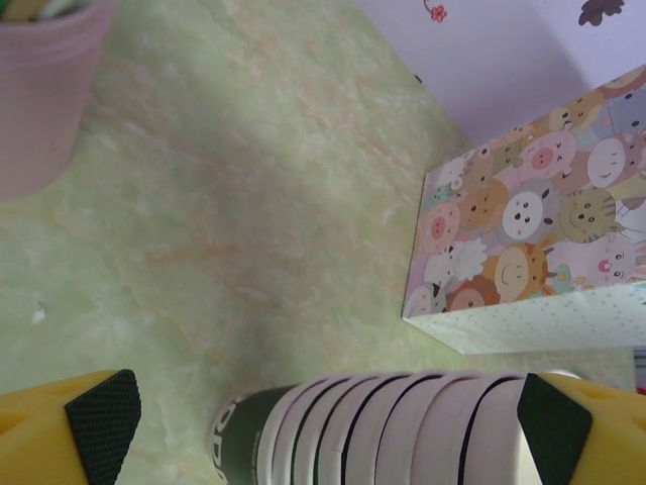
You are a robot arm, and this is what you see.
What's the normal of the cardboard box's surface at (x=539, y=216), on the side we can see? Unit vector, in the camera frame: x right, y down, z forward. [-0.77, -0.46, -0.44]
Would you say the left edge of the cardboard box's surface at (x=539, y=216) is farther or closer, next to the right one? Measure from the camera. farther
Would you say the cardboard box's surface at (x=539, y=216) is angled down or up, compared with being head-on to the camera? up
